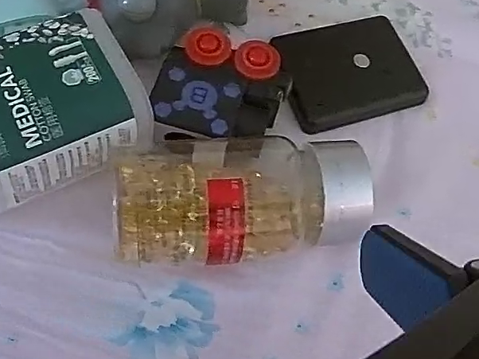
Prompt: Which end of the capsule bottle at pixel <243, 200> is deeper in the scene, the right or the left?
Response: The right end

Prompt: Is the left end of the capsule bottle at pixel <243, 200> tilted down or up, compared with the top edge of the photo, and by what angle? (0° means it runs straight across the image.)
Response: Down by 7 deg

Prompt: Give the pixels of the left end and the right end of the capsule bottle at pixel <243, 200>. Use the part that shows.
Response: <113, 214> and <372, 183>

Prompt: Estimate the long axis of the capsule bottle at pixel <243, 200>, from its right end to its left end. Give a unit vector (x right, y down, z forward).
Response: x=-0.97, y=0.10, z=-0.23

